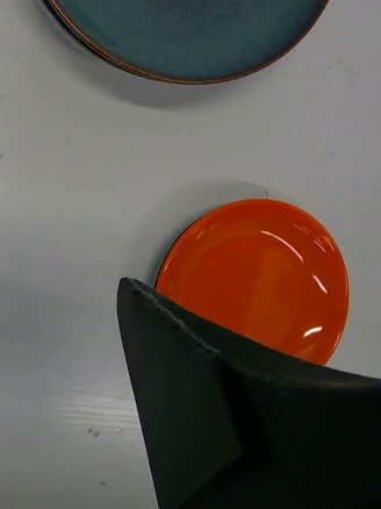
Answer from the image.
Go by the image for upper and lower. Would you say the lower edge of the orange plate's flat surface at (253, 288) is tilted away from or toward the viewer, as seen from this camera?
away from the viewer
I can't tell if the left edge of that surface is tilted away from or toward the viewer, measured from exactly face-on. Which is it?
toward the viewer
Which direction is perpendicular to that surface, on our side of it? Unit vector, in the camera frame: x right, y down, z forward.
(0.47, 0.10, -0.87)
